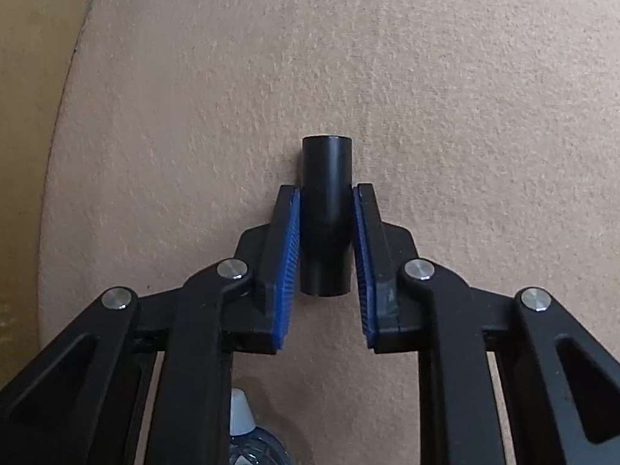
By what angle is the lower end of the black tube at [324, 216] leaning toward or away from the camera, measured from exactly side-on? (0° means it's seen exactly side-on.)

away by 7 deg

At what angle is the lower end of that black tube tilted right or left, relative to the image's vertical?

left by 1 deg

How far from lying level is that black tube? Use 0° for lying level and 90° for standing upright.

3 deg

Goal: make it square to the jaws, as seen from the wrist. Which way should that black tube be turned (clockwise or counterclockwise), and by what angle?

0 deg

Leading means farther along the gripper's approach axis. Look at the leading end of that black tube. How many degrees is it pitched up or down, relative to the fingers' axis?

up by 64 deg

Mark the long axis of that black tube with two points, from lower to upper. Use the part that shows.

[323, 297] and [325, 135]

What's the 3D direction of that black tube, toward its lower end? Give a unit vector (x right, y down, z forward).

(-0.01, 0.99, 0.16)

